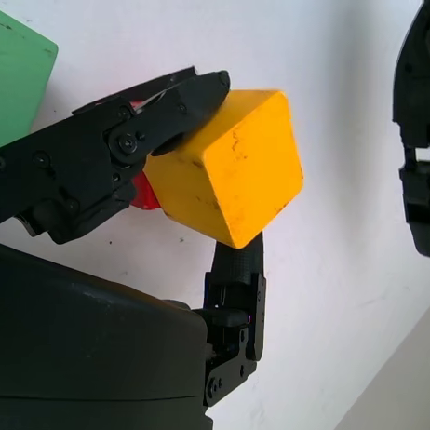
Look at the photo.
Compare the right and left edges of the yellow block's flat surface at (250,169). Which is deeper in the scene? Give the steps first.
Normal (right, down, forward): x=0.75, y=0.14, z=-0.65
Result: The right edge
